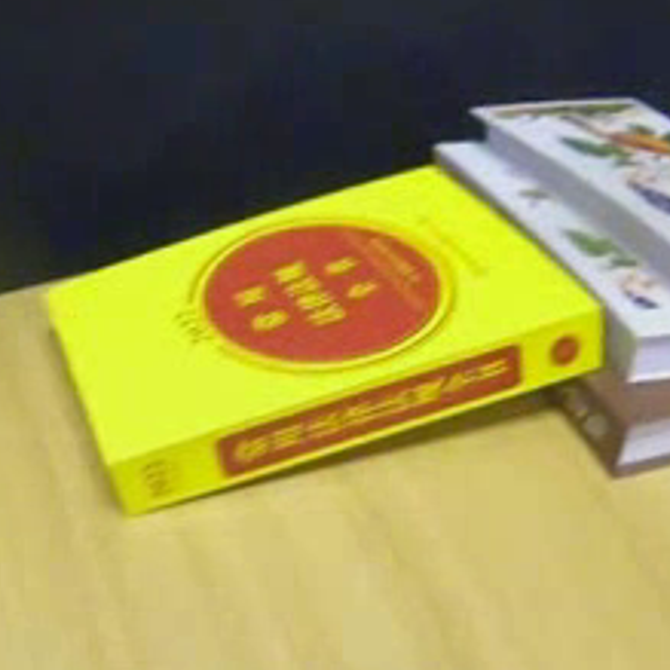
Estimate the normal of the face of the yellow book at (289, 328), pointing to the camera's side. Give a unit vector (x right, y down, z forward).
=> [-0.13, -0.78, -0.62]
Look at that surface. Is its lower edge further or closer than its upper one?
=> closer
